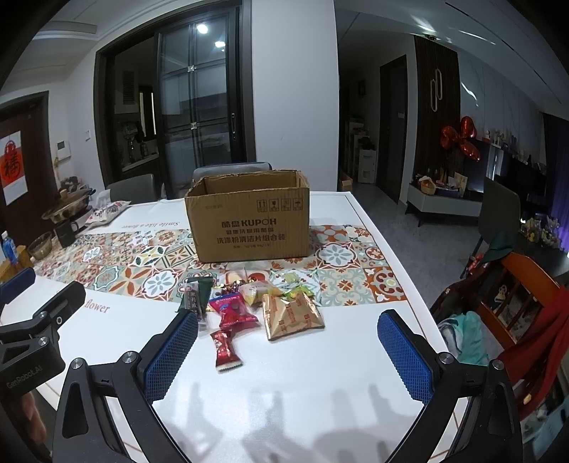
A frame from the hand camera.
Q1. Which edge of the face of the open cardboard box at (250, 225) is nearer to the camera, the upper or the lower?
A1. the upper edge

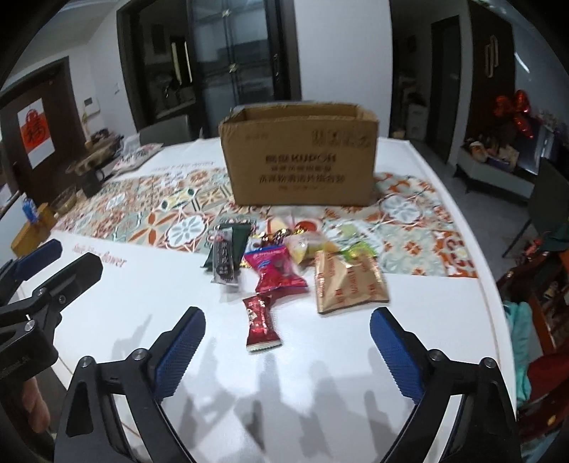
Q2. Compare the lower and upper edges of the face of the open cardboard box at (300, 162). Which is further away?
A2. the lower edge

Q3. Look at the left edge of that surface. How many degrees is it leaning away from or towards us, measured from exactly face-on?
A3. away from us by 4°

